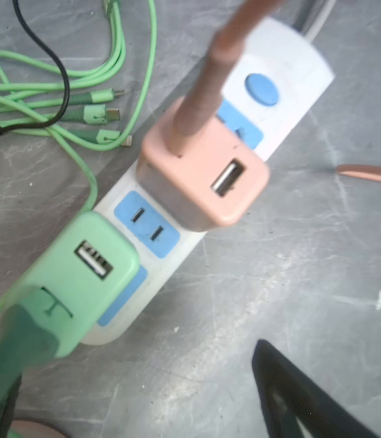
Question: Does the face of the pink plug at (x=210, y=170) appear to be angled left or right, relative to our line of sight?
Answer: right

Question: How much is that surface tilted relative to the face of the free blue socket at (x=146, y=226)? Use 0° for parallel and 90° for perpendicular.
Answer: 4°

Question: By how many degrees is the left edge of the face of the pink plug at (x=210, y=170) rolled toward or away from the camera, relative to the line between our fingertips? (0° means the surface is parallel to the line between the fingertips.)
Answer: away by 2°

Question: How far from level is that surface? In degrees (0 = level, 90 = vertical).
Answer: 3°

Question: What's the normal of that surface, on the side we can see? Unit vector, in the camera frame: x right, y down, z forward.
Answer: (0.19, -0.02, -0.98)

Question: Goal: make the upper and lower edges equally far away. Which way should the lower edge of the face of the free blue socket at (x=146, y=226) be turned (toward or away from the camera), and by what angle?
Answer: turn it away from the camera by 4°

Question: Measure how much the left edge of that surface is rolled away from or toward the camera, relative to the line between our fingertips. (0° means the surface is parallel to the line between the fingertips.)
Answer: away by 2°

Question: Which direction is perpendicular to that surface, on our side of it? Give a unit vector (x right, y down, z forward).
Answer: (0.18, -0.09, -0.98)

